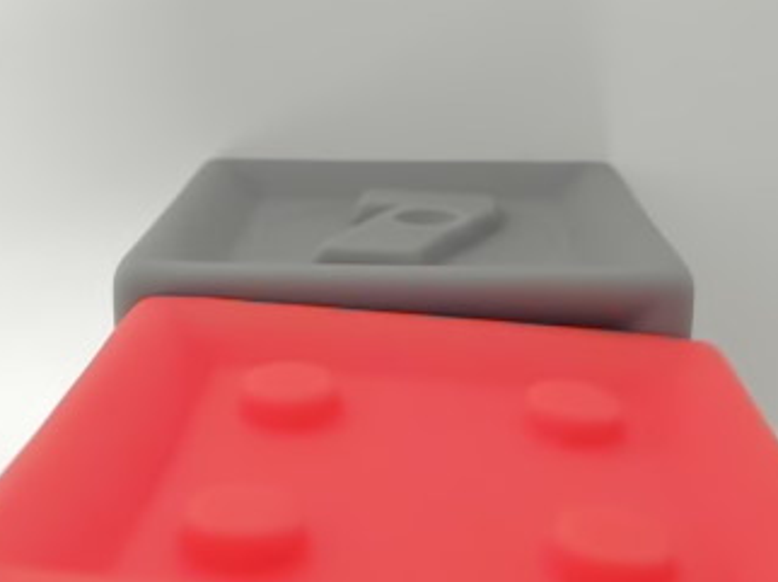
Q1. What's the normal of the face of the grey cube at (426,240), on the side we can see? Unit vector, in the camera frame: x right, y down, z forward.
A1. (-0.02, -0.96, -0.28)

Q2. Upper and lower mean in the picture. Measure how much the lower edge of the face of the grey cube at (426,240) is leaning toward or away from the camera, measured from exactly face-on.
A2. 76 degrees toward the camera

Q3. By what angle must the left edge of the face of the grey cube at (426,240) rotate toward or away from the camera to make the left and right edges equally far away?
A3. turn it 2 degrees toward the camera

